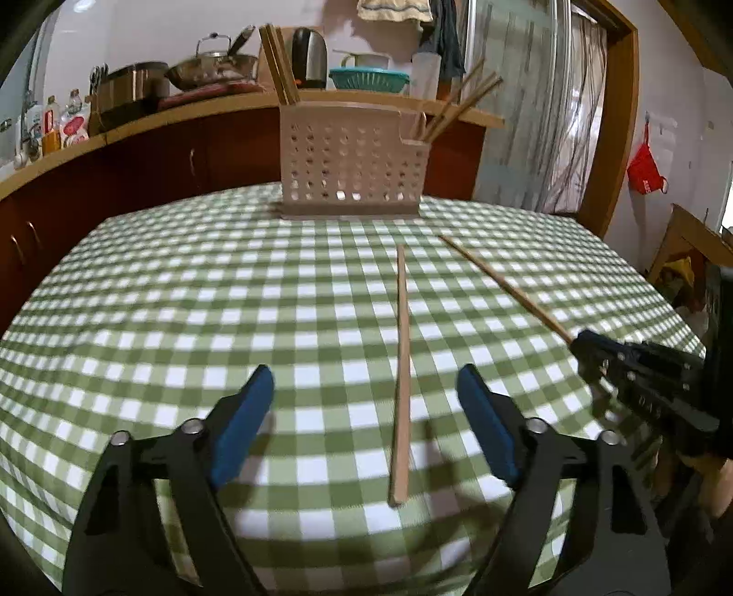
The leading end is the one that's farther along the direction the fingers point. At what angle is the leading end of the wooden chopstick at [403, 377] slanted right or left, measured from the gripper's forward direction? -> 6° right
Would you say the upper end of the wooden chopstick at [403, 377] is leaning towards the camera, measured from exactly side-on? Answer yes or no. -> no
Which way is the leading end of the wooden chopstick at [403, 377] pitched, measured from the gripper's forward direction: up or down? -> up
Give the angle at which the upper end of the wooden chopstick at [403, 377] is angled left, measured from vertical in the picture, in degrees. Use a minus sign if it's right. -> -1
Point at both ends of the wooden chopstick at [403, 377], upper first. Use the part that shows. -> [401, 244] and [398, 506]
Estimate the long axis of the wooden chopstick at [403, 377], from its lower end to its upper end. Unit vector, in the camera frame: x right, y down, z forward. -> [0.10, -0.58, 0.81]
